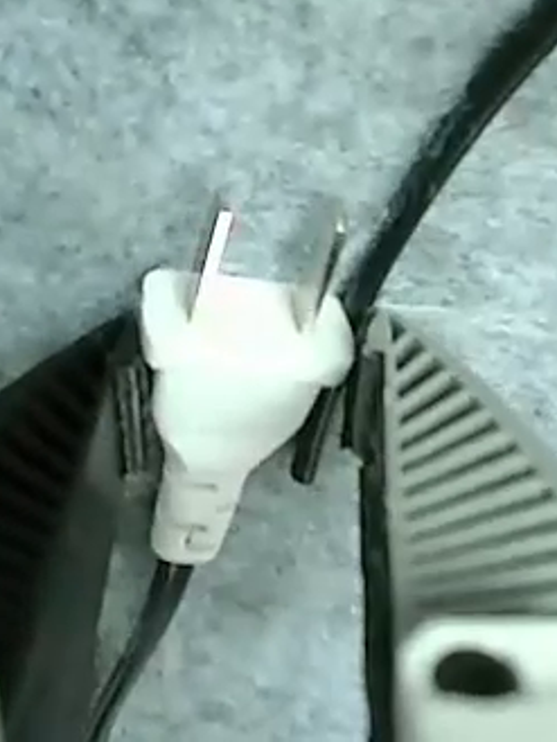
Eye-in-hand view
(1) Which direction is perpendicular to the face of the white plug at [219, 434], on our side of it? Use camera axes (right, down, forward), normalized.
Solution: [0.08, 0.72, -0.69]
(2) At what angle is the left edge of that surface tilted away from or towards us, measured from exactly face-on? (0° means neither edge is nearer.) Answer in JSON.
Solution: {"direction": "towards", "degrees": 3}
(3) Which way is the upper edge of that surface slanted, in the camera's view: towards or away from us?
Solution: towards
